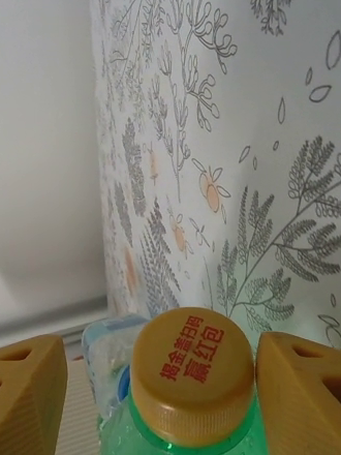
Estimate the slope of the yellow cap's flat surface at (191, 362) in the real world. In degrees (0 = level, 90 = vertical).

87 deg

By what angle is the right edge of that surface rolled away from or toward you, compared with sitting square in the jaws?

toward by 3 deg

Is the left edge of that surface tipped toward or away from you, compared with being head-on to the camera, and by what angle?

0 deg

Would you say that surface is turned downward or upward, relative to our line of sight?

up

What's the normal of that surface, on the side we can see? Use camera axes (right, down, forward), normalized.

[-0.04, -0.71, -0.71]

